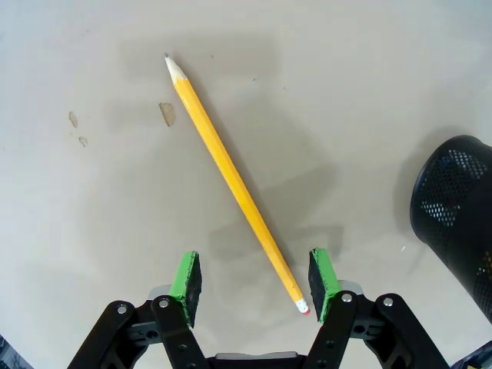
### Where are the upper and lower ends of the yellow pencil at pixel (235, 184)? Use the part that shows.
(165, 54) and (307, 314)

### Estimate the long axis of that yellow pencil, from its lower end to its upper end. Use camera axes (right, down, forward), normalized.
[-0.44, -0.84, -0.31]

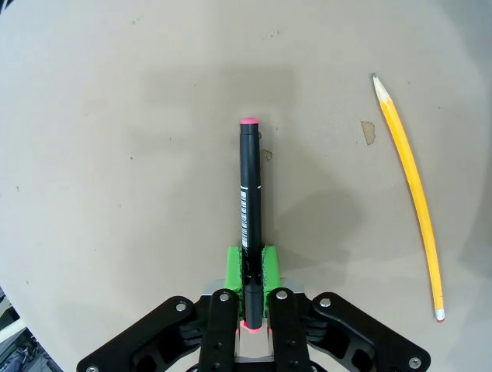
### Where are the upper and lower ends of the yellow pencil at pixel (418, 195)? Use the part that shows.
(373, 73) and (440, 322)

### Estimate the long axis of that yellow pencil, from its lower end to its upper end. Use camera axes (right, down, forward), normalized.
[-0.46, -0.87, -0.19]

